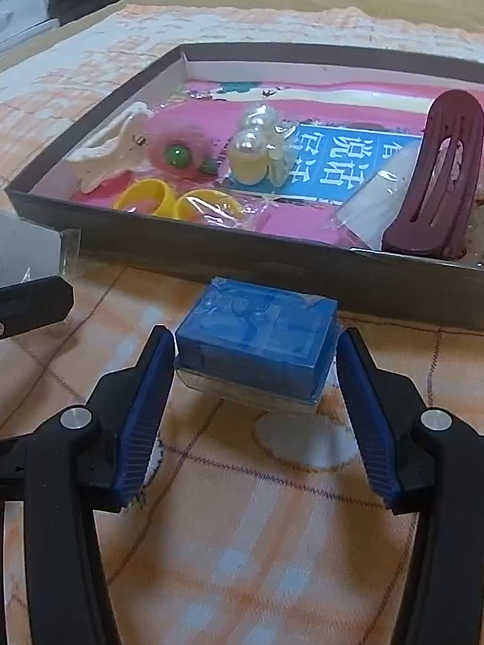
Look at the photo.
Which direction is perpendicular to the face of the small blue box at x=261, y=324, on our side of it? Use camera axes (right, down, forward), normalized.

(-0.12, -0.64, -0.76)

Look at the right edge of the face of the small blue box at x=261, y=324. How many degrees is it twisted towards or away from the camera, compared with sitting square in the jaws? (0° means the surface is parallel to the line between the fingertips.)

towards the camera by 6°

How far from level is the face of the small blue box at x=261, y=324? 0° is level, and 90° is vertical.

5°

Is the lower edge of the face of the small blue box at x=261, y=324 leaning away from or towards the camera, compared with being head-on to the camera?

towards the camera

